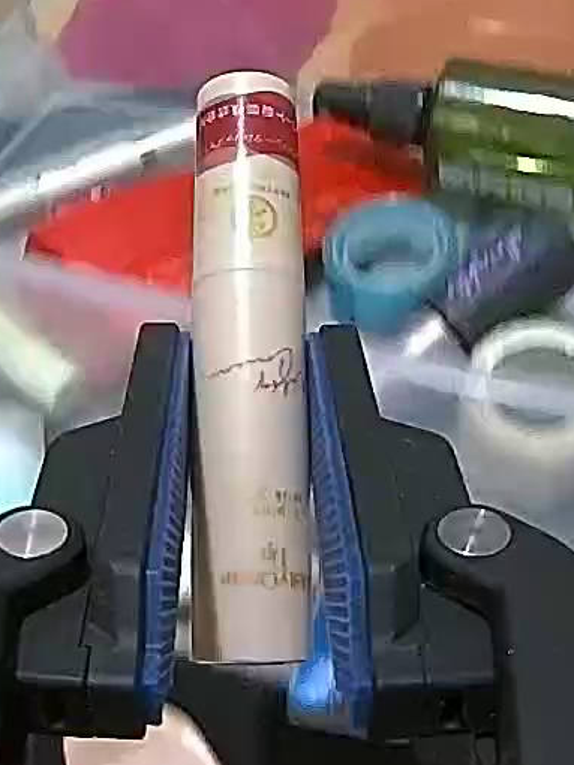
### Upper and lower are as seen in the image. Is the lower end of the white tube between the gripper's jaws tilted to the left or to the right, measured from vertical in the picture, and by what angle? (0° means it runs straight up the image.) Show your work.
Ends: lower (250, 662); upper (244, 72)
Result: 1° to the right

